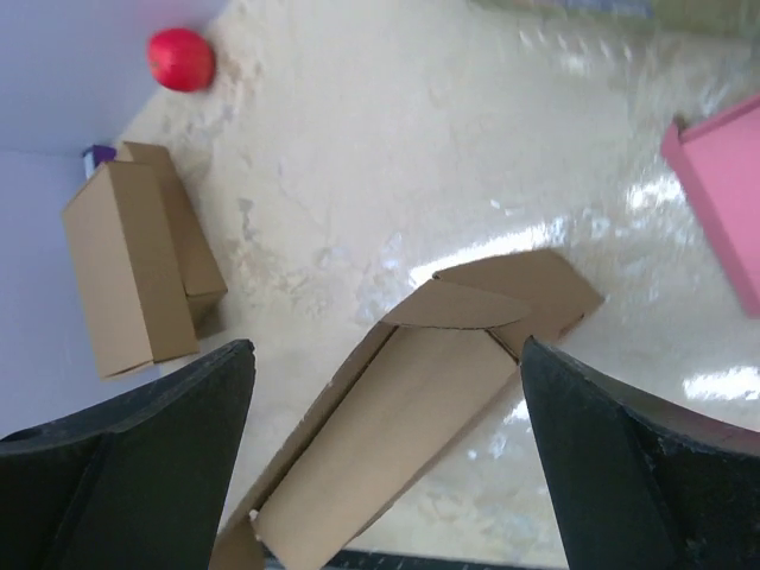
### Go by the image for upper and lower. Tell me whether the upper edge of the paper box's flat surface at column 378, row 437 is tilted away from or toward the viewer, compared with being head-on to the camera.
Toward the viewer

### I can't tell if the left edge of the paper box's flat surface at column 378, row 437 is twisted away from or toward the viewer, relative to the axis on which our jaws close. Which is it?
Away from the viewer

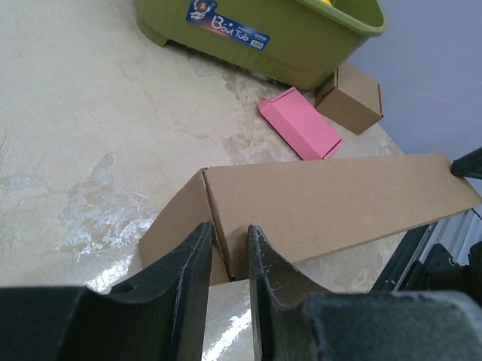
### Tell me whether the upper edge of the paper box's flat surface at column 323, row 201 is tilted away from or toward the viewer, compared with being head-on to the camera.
Away from the viewer

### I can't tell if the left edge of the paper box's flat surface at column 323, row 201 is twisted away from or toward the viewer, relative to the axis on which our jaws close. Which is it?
Toward the viewer

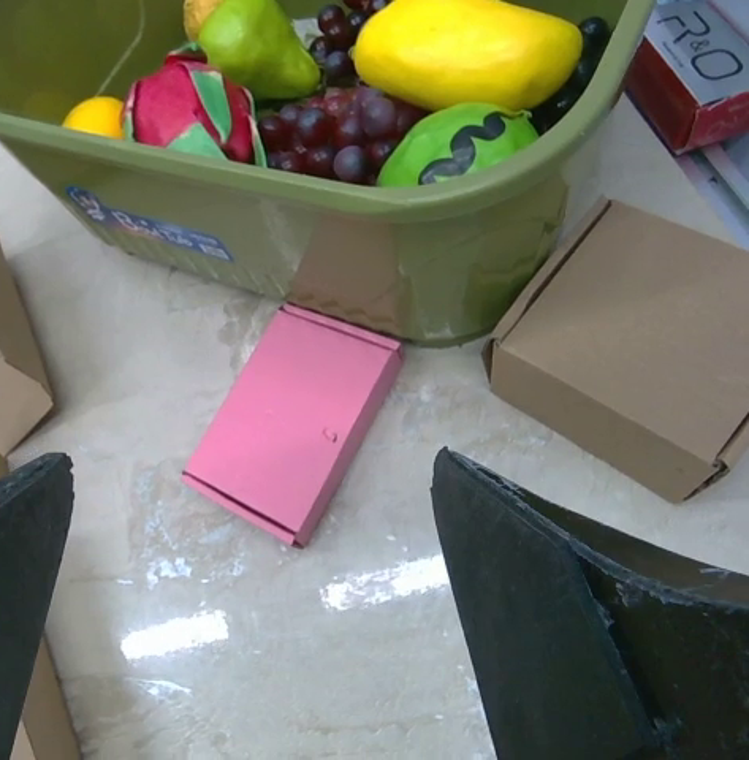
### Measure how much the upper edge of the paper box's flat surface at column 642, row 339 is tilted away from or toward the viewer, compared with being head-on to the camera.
Away from the viewer by 27 degrees

